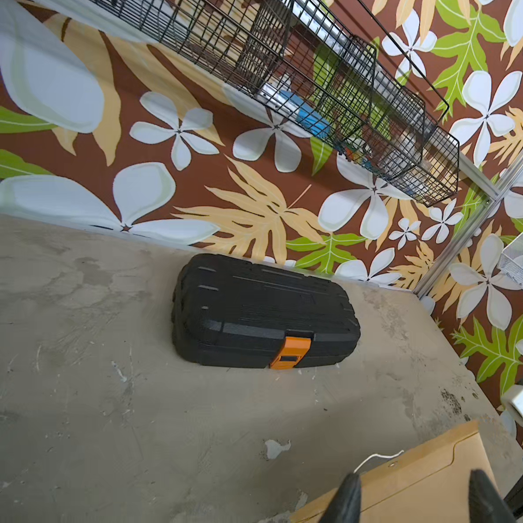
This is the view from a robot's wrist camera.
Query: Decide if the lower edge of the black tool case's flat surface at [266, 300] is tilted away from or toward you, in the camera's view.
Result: Toward me.
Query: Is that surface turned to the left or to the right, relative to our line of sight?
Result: To the right.
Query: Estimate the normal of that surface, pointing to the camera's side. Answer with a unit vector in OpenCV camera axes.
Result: x=0.40, y=-0.73, z=-0.55
